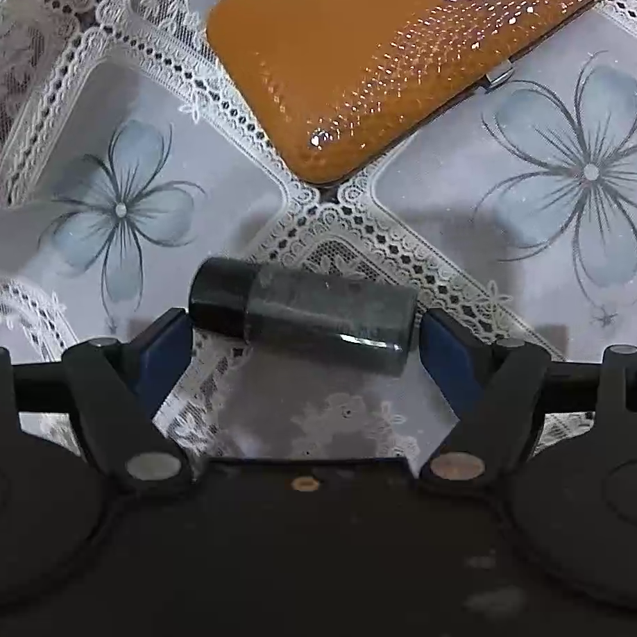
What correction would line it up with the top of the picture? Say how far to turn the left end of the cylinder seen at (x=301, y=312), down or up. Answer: Turn it down by 12 degrees.
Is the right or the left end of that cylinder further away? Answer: Left.
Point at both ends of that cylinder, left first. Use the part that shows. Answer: (x=191, y=287) and (x=413, y=334)
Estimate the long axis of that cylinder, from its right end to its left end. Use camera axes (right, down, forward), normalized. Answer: (-0.96, -0.20, 0.18)
